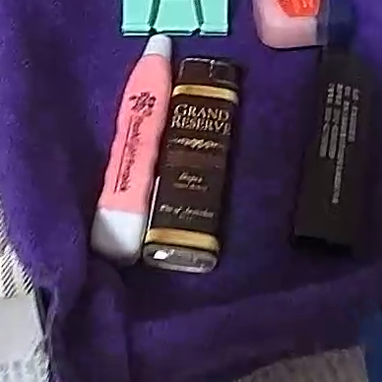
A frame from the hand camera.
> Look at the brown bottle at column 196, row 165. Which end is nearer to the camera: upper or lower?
the lower end
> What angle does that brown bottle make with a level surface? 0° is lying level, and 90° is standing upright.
1 degree
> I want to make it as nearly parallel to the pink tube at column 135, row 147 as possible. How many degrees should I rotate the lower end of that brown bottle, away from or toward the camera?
turn it toward the camera by 1 degree
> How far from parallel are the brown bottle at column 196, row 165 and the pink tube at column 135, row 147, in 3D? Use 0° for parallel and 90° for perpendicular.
2 degrees
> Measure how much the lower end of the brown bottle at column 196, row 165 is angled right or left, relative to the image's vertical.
left by 10 degrees
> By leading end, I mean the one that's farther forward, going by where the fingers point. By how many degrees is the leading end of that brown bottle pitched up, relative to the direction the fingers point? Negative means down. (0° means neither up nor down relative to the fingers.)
43
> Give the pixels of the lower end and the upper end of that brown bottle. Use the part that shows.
column 177, row 272 and column 214, row 57
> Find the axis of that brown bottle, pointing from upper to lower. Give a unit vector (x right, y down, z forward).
[-0.15, 0.87, -0.47]
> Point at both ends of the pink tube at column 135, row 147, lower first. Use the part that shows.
column 113, row 261 and column 159, row 34
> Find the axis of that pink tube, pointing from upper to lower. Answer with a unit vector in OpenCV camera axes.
[-0.12, 0.87, -0.48]
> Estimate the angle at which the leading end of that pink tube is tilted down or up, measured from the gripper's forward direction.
up by 42 degrees
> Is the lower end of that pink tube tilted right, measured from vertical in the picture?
no
